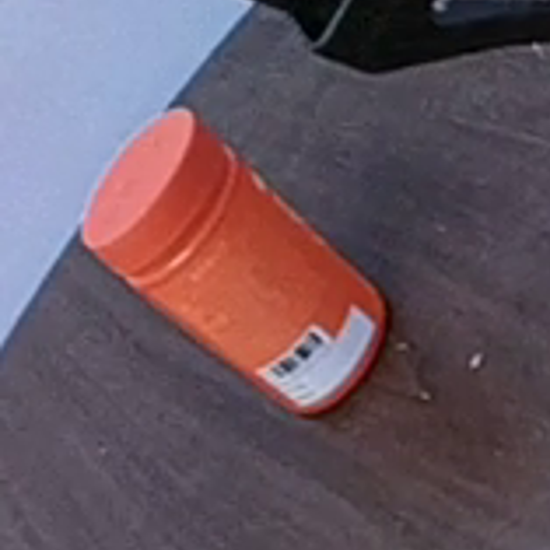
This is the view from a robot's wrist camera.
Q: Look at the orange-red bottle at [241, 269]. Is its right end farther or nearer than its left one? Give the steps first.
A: Ends: right [366, 379]; left [119, 154]
Axis, left to right (right, down, forward): [0.67, 0.57, 0.47]
Result: farther
